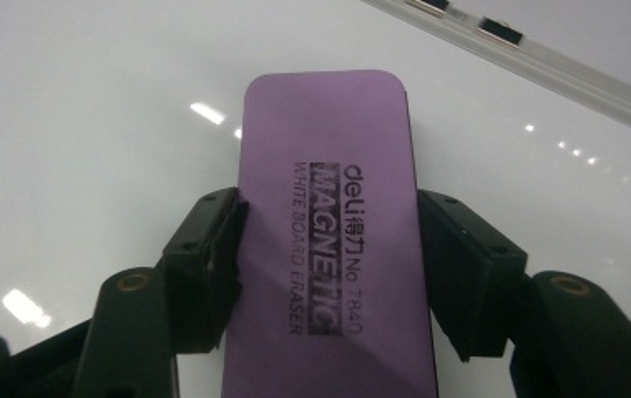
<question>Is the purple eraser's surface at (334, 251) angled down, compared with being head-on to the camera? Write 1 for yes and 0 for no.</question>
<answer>0</answer>
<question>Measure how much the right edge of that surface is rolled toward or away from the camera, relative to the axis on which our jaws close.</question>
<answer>6° toward the camera.</answer>
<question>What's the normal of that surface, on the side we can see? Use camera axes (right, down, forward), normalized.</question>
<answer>(-0.04, -0.30, -0.95)</answer>
